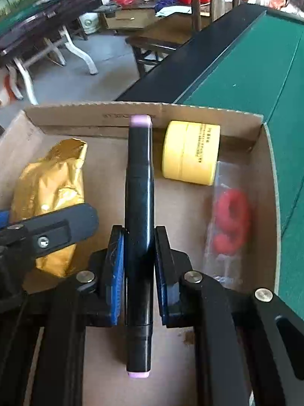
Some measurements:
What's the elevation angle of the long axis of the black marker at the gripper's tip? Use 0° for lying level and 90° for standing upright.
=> 16°
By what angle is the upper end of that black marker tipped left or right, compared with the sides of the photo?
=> 0°
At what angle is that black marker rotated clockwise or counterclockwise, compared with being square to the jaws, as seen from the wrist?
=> 0°
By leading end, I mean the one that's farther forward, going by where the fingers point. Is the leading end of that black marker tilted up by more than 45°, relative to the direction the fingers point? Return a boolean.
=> true
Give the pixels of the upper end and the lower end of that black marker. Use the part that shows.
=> (140, 115) and (138, 377)
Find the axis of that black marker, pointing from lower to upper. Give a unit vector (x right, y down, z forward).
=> x=-0.01, y=-0.99, z=0.17
